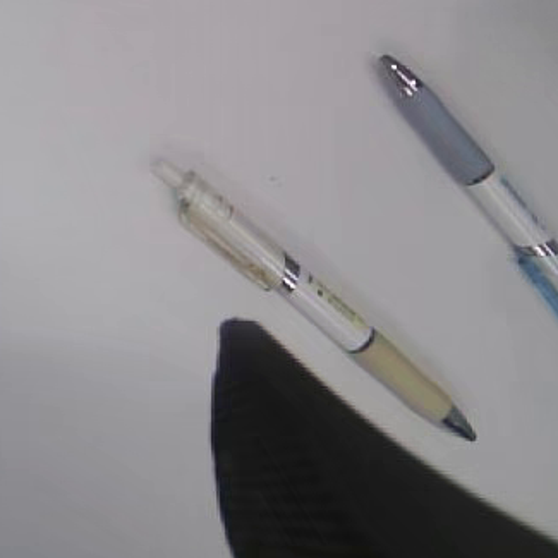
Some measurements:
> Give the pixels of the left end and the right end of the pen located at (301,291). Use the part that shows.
(153,166) and (474,438)
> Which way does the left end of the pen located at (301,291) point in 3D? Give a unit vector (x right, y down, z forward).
[-0.70, -0.61, -0.38]
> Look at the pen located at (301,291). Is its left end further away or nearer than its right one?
nearer
